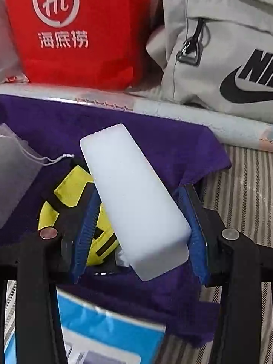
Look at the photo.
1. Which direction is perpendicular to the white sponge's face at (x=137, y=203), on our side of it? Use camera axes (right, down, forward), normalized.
[-0.13, -0.52, -0.84]
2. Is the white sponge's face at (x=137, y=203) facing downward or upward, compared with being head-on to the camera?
Up.
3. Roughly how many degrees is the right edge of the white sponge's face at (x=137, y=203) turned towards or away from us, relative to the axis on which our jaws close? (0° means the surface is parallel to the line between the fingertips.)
7° towards.
